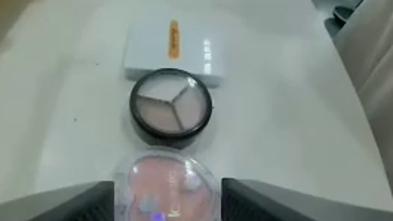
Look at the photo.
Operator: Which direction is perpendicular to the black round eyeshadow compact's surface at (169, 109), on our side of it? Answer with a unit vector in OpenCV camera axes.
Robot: (0.23, -0.48, -0.85)
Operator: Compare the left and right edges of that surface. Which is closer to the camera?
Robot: The left edge.
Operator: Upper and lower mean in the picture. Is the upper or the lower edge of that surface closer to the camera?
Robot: The lower edge.
